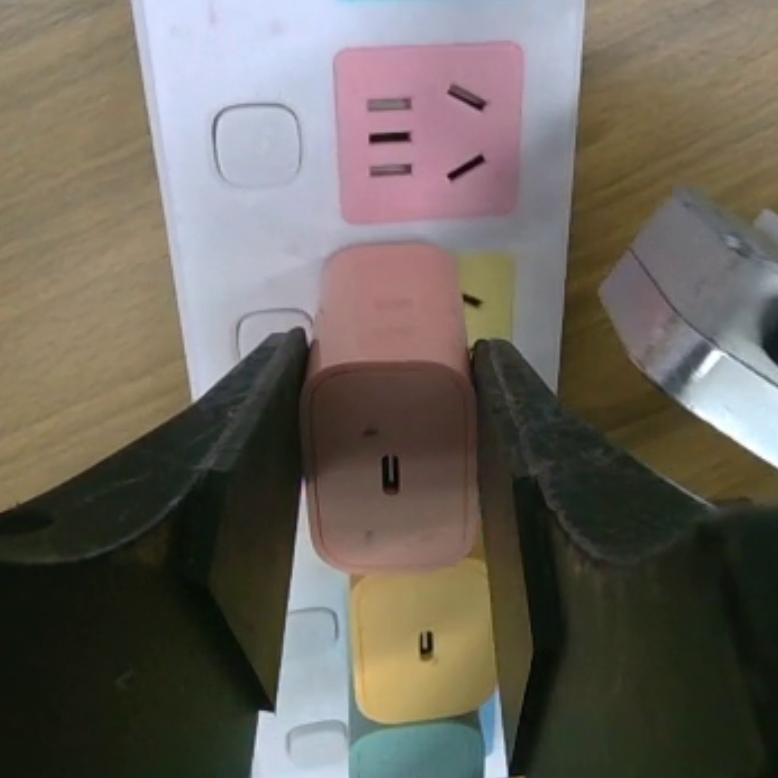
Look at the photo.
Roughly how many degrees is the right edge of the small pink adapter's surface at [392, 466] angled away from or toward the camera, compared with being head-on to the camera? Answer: away by 3 deg
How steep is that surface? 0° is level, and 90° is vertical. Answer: 6 deg
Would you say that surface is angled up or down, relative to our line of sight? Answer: down
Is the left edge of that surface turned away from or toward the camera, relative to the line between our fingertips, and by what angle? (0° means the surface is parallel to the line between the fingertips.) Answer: toward by 4 deg
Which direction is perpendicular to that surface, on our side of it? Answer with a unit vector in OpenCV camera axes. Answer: x=0.04, y=0.52, z=-0.85
